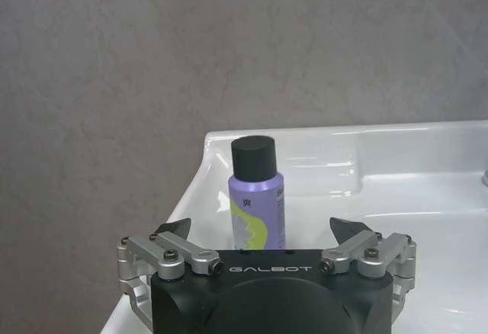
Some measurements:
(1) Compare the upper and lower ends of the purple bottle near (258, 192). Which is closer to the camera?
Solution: the upper end
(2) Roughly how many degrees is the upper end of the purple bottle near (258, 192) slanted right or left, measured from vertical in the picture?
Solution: 8 degrees left
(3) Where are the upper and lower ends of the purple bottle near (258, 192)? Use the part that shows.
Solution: (250, 136) and (266, 250)
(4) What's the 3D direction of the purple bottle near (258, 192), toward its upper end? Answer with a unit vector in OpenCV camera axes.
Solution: x=-0.14, y=-0.95, z=-0.27
